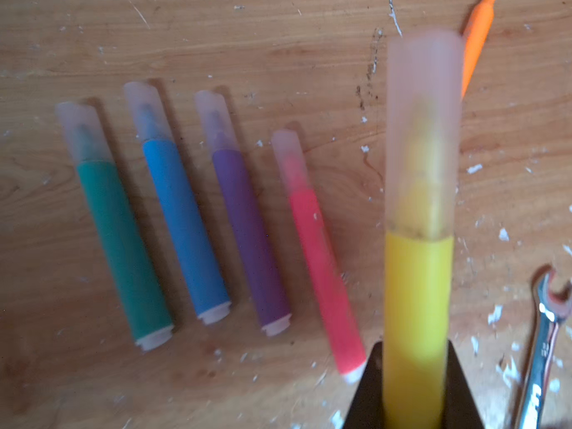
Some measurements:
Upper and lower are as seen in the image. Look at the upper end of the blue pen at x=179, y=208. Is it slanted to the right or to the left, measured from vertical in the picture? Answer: left
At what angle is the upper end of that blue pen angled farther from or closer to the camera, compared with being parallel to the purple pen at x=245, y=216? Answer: 2 degrees farther
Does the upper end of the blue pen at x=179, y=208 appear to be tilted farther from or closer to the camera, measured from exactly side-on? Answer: farther
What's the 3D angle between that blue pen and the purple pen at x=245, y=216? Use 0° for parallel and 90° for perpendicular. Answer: 3 degrees
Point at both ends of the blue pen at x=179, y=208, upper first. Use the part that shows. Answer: x=137, y=82 and x=217, y=320
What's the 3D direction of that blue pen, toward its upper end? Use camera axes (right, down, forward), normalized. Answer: [-0.36, -0.90, 0.25]
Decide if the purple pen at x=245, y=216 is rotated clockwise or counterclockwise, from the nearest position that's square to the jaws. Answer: CCW
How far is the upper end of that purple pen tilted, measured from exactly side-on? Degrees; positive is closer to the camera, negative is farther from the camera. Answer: -17
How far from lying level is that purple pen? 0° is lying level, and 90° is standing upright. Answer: 0 degrees
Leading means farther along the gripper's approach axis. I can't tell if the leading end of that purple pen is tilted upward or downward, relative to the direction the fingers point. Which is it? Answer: up
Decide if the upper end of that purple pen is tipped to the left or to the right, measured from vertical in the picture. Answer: left
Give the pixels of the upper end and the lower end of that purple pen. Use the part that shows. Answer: x=207, y=90 and x=280, y=332
